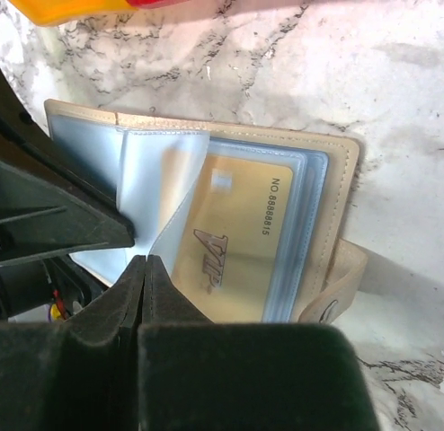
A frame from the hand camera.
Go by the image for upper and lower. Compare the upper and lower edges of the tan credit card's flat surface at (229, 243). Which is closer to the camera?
Upper.
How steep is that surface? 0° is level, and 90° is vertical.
5 degrees.
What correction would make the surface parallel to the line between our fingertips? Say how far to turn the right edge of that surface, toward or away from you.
Turn it away from me by 47 degrees.
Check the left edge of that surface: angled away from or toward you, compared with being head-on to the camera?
Away.
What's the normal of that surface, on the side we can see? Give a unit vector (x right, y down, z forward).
[-0.61, 0.25, -0.76]
